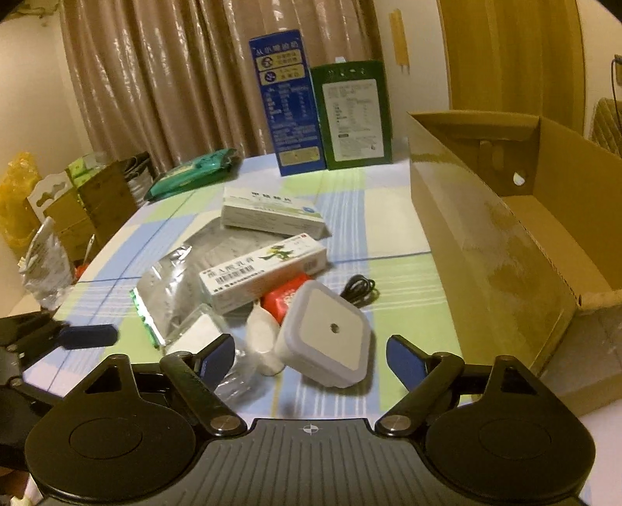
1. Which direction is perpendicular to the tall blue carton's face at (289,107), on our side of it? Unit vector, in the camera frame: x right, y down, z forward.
(-0.03, 0.59, -0.81)
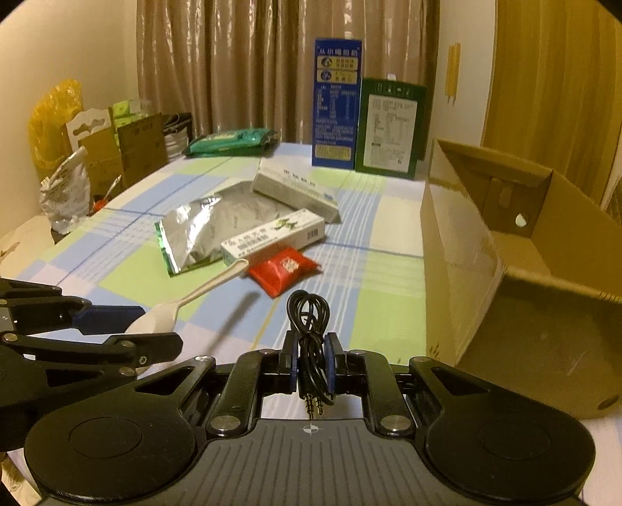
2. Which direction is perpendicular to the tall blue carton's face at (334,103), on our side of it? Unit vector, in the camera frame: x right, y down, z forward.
(-0.20, 0.55, -0.81)
